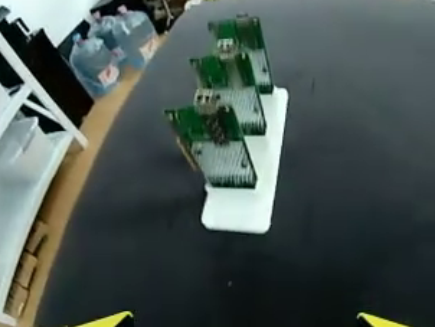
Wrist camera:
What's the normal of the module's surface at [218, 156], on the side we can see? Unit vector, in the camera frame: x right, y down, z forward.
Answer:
(-0.20, 0.77, -0.61)
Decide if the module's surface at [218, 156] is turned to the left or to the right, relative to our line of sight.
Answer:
To the left
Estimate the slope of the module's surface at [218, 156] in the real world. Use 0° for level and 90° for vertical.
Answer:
86°
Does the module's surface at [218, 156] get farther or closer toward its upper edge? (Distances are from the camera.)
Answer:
Closer
